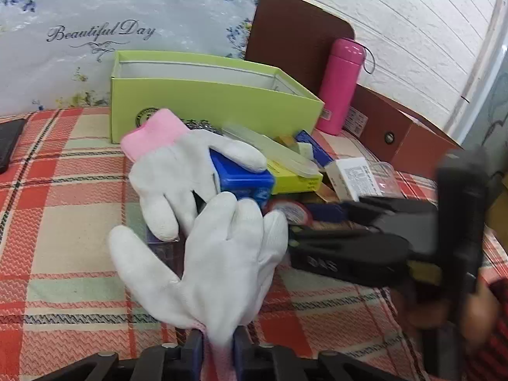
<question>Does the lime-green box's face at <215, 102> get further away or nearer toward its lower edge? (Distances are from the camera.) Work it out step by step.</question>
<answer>Normal (right, down, forward): [0.33, 0.65, -0.68]
Result: further away</answer>
